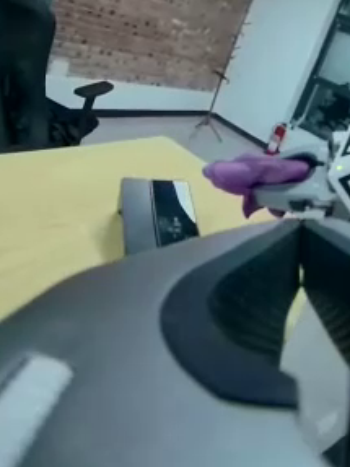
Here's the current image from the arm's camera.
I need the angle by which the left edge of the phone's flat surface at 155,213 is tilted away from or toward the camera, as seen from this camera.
17° toward

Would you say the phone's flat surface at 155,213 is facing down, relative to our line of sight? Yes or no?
no

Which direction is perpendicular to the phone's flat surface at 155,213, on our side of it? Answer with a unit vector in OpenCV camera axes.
[0.31, -0.38, -0.87]

